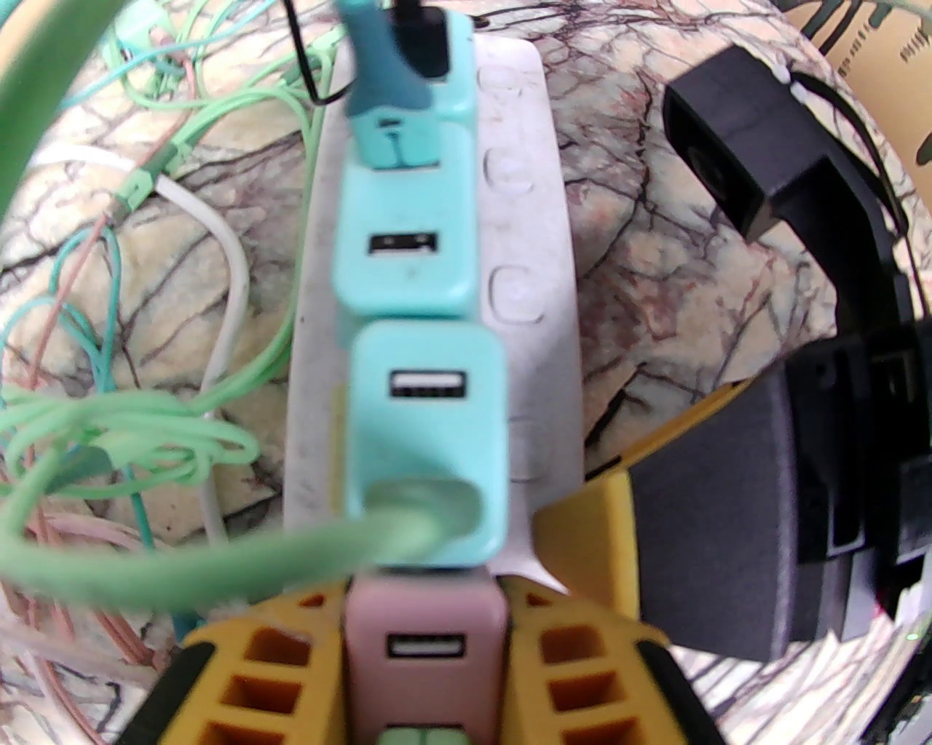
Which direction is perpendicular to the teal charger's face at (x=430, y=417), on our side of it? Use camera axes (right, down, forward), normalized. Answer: (0.08, -0.26, -0.96)
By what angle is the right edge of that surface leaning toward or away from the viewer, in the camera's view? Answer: 0 deg.
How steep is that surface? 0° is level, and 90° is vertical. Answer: 5 deg.
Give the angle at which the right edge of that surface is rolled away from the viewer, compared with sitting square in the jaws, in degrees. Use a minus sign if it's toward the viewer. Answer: -3
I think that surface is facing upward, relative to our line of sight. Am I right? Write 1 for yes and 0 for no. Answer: 1
